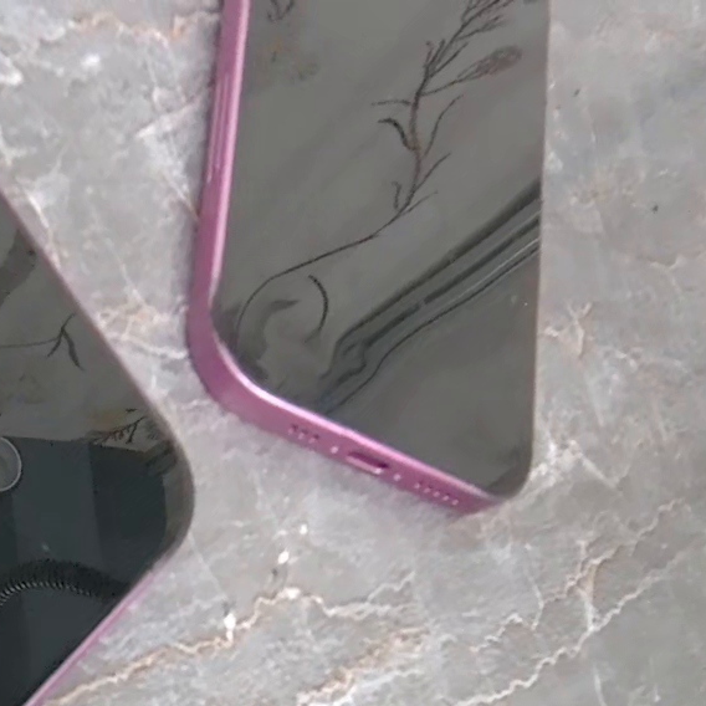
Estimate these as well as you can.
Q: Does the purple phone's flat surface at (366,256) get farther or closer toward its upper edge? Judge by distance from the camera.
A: Farther.
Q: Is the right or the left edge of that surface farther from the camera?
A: Right.
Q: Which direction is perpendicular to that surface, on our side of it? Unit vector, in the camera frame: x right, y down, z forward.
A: [0.65, -0.44, -0.62]
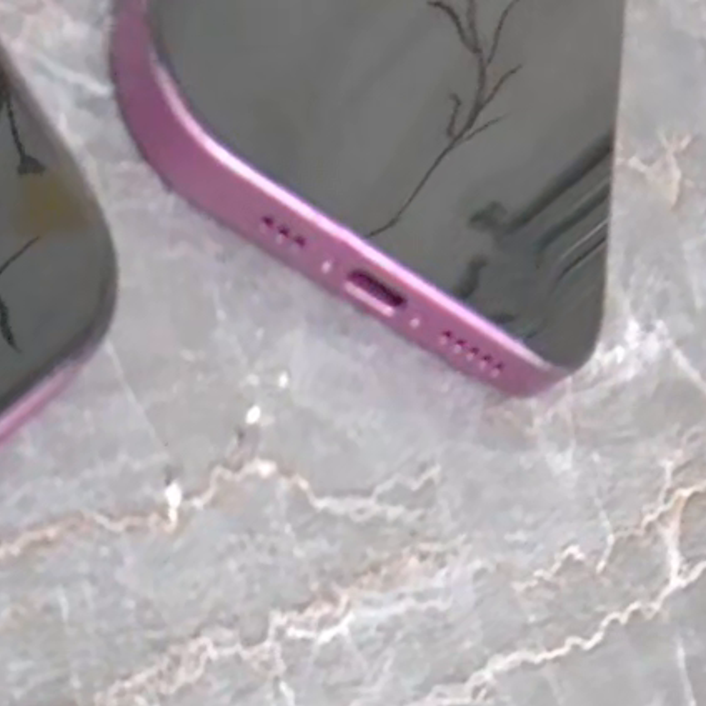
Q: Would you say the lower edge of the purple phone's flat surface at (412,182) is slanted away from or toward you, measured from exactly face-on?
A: Toward.
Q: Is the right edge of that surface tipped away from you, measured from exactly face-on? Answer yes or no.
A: Yes.
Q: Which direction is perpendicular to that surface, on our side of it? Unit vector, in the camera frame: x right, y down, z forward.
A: [0.64, -0.44, -0.64]
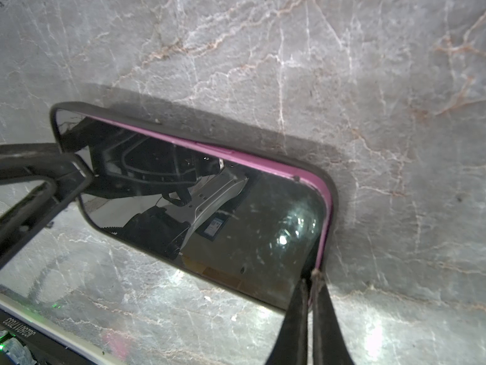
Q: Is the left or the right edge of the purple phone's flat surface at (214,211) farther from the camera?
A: Left.
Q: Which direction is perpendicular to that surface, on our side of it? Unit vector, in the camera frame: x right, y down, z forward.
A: [-0.52, 0.32, -0.79]
